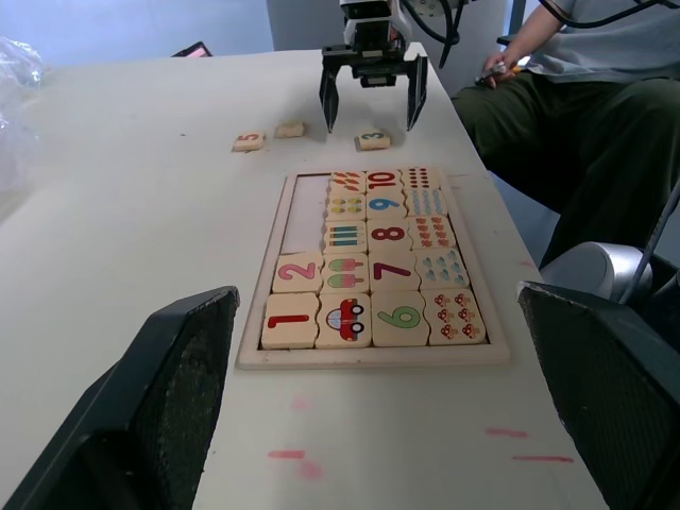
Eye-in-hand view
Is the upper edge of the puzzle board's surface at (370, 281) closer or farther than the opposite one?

farther

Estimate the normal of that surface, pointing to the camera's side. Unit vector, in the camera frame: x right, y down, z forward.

[-0.08, -0.78, -0.62]

